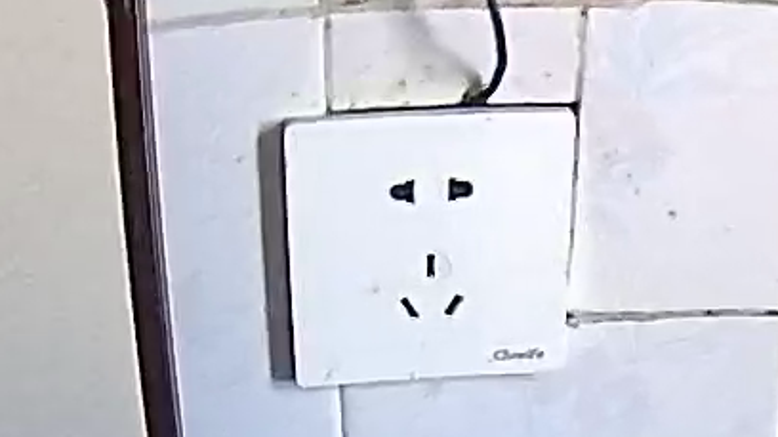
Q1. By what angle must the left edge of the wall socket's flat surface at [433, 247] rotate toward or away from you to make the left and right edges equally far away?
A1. turn it 7 deg away from me

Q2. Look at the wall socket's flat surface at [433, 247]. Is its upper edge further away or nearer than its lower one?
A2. nearer

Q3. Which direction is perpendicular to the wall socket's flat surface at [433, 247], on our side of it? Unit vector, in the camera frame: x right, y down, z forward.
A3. [0.09, 0.33, -0.94]

